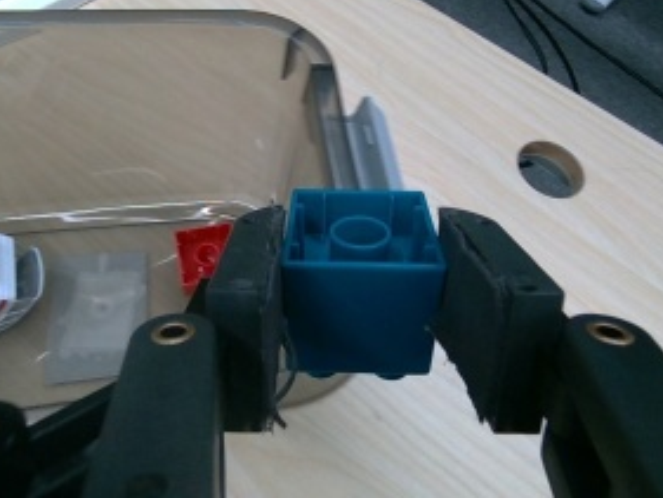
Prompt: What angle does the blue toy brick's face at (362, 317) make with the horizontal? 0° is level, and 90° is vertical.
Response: 54 degrees

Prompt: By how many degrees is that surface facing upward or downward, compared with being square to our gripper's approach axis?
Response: down by 6 degrees

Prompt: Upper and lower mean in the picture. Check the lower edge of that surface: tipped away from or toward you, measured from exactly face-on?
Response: away

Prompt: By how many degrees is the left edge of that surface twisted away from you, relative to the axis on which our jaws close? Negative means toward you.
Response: 3

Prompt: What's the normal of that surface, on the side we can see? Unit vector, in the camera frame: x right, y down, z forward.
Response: [-0.03, 0.46, -0.89]

